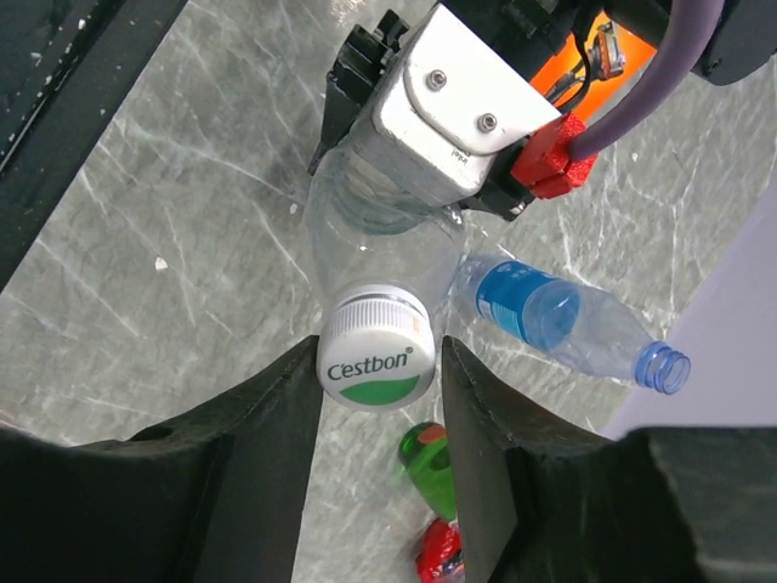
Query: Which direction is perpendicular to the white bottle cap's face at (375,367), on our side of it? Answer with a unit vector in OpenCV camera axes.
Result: [0.07, 0.56, -0.83]
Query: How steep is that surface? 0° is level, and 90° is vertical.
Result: 25°
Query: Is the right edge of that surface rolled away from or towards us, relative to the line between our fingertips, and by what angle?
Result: away by 6°
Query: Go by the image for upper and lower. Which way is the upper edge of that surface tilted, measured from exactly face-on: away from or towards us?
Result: towards
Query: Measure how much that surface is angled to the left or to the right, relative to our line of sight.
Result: right by 4°
